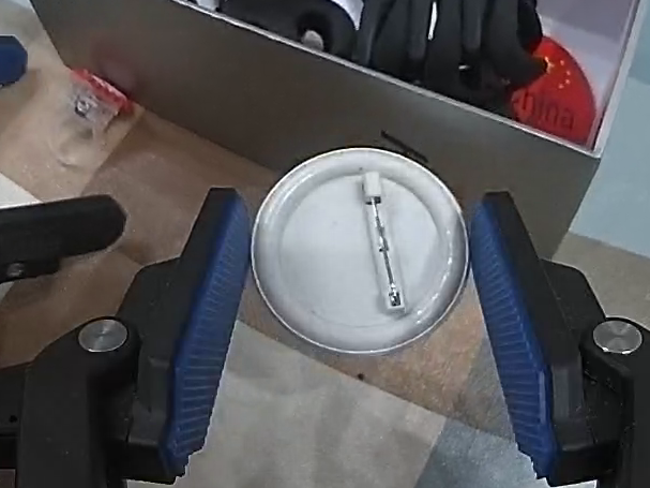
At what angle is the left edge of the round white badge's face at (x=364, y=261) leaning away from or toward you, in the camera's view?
3 deg toward me.
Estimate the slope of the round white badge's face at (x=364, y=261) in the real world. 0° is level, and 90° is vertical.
13 deg.
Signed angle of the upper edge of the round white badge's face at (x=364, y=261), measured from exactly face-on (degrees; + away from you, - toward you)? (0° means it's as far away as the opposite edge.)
10
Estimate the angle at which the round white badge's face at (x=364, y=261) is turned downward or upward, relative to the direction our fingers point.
44 deg upward.
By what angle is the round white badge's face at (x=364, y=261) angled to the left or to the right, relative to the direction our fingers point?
4 deg to the right.
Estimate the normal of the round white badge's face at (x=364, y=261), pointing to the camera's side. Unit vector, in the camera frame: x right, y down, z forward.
[0.00, -0.20, -0.98]
